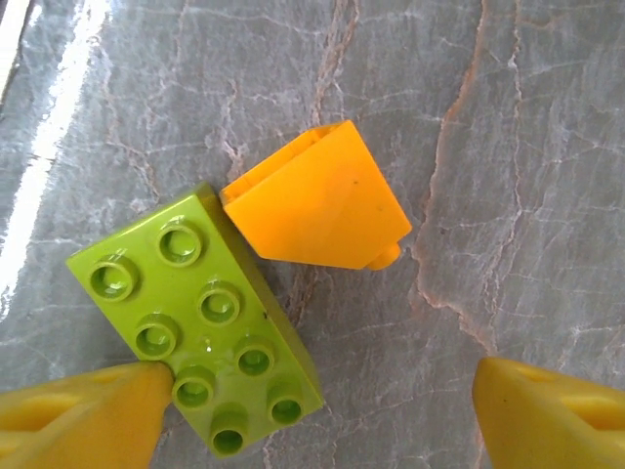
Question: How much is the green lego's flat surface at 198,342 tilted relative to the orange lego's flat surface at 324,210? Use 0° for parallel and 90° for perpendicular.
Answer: 8 deg.

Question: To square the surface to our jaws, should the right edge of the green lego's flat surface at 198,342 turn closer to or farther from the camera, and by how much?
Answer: Turn it closer to the camera by 10 deg.

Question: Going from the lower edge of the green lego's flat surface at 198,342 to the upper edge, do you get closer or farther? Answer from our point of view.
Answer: Closer.

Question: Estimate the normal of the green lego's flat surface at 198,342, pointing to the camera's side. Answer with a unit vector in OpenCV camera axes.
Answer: (0.15, 0.31, -0.94)

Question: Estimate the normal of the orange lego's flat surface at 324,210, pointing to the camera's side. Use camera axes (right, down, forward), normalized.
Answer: (0.26, 0.21, -0.94)

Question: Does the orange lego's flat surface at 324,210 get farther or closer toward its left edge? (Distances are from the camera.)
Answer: Closer.

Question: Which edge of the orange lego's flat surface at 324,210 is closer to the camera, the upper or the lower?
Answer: Upper.

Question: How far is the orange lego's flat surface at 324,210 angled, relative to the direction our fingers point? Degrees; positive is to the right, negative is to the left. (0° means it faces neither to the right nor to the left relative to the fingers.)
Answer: 16

